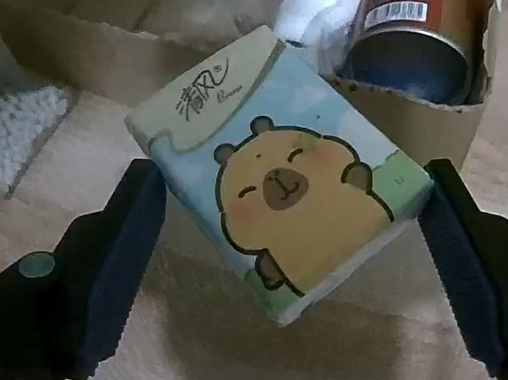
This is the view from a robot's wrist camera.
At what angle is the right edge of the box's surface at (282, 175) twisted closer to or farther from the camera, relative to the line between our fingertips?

closer by 5 deg

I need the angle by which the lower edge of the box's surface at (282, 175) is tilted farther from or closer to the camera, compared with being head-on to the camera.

closer by 22 deg

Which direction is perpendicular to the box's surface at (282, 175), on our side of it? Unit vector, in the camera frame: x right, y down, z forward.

(-0.15, -0.35, -0.92)

